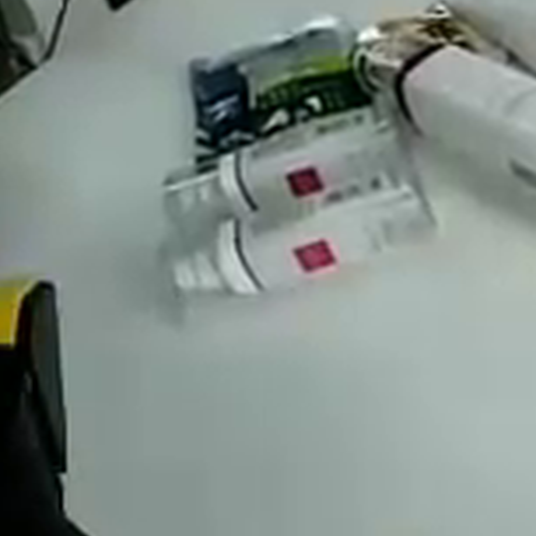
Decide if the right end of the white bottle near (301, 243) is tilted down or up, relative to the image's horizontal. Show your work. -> Ends: right (426, 200); left (175, 282)
Result: up
